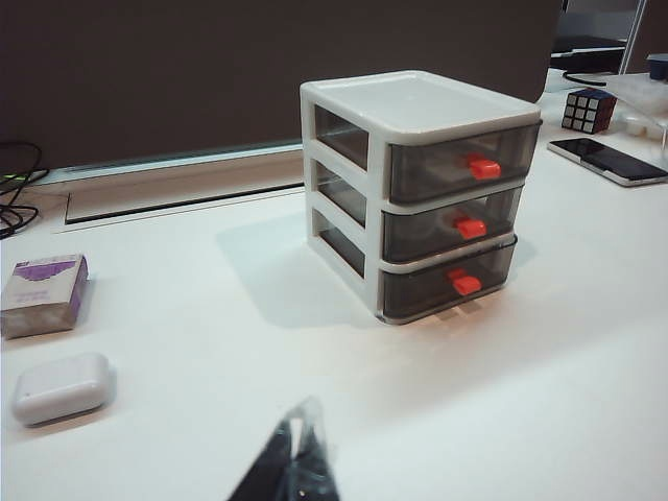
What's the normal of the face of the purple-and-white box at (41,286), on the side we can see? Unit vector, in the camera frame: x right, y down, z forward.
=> (0.02, -0.86, -0.51)
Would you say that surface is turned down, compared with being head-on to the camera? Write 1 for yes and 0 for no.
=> 0
